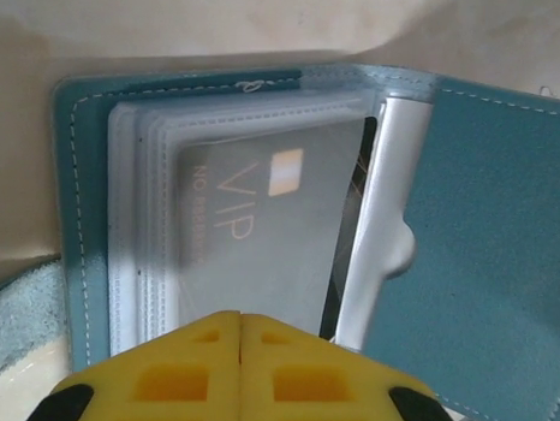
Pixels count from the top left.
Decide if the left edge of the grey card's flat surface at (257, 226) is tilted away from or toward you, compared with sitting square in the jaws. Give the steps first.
Normal (right, down, forward): [0.58, 0.46, -0.67]
Line between the fingertips: [1.00, 0.00, 0.08]
Result: toward
